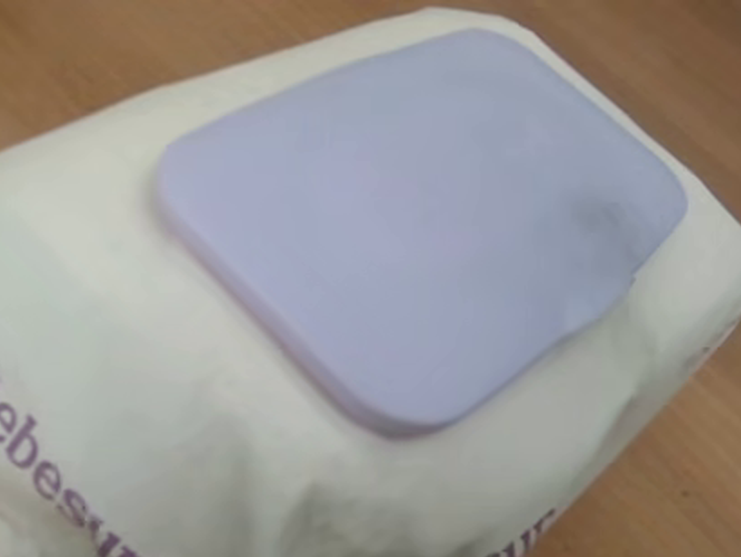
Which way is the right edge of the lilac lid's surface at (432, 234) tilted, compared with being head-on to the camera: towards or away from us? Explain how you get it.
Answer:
Normal (right, down, forward): [0.32, -0.63, -0.71]
Result: Away from us.
